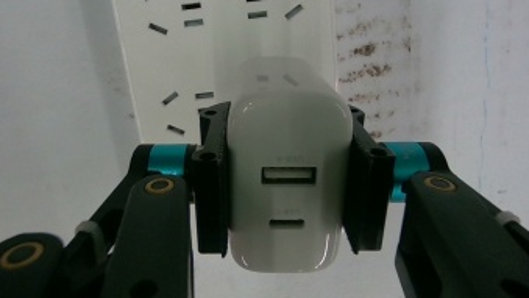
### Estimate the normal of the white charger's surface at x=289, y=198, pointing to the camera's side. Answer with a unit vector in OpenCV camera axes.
[0.08, 0.38, -0.92]

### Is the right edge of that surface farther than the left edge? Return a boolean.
True

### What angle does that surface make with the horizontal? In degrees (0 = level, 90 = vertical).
2 deg

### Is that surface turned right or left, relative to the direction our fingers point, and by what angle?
Right by 1 deg

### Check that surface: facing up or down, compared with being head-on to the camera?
Down

